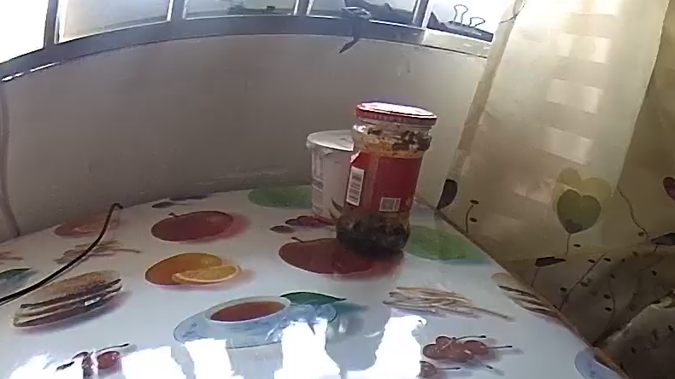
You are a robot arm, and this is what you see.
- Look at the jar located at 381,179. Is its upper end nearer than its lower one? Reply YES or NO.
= YES
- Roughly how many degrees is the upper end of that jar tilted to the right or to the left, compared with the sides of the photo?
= 11 deg right.
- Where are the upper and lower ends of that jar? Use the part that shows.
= 396,104 and 367,255
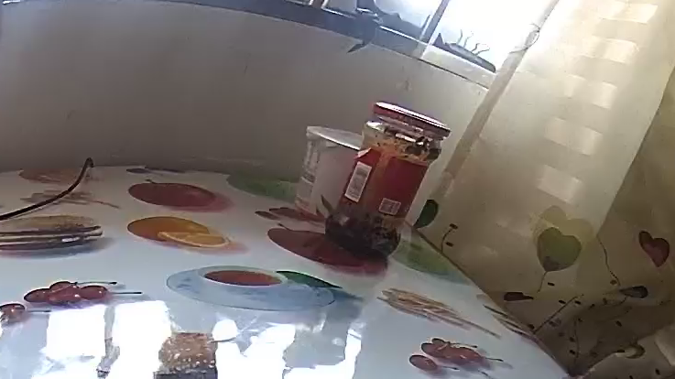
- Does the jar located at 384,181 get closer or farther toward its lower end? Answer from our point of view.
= Farther.
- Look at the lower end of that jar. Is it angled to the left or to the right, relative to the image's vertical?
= Left.
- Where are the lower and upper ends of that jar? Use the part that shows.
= 356,253 and 414,111
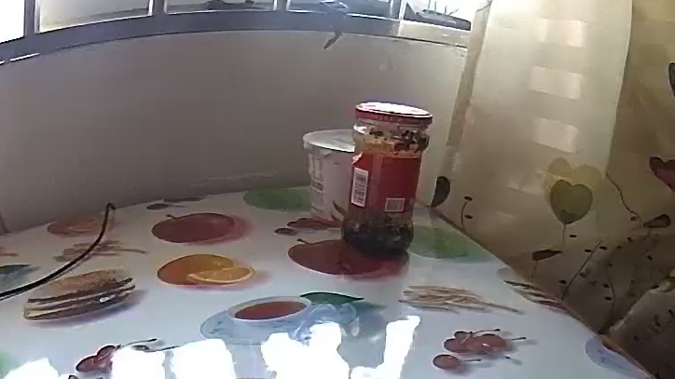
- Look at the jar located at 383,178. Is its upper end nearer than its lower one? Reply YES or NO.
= YES
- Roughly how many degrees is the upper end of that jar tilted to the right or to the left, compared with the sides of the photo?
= 6 deg right.
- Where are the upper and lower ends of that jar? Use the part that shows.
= 391,103 and 375,255
